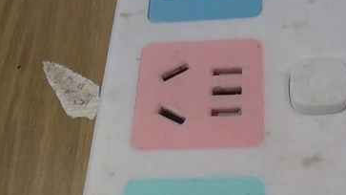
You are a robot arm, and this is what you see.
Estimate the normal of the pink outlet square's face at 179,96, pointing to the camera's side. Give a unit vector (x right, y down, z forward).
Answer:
x=-0.17, y=-0.60, z=-0.78
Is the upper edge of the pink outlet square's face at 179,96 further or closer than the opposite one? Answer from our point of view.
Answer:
further
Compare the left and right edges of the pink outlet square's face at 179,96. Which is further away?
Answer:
left
